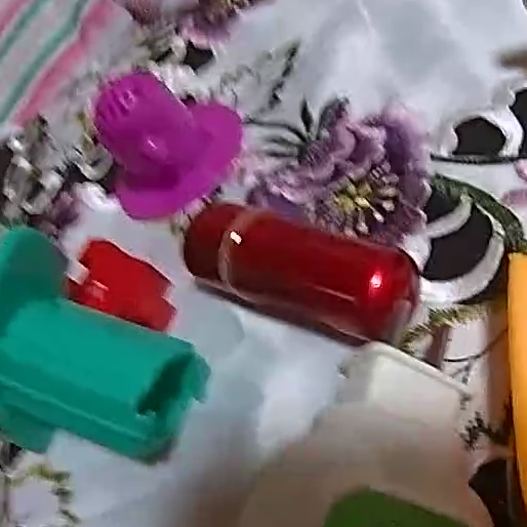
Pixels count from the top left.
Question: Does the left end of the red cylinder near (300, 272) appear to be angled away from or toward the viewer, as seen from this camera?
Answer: Away.

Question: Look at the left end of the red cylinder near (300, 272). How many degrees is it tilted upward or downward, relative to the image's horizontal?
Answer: 18° up.

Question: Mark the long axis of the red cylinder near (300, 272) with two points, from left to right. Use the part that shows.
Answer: (185, 236) and (414, 309)

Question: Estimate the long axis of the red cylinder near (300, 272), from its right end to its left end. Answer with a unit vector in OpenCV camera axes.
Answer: (-0.82, -0.26, 0.50)

